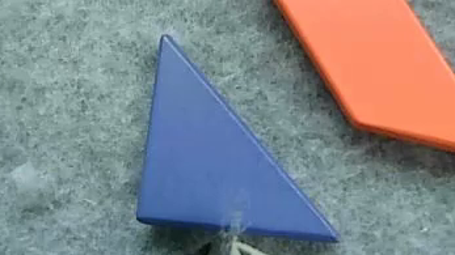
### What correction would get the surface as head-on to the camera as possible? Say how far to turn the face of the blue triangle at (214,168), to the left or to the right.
turn it 8° right

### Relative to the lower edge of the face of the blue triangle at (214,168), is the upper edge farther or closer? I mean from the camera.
farther

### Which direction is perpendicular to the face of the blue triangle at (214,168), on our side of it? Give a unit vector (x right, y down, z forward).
(-0.11, -0.24, -0.97)

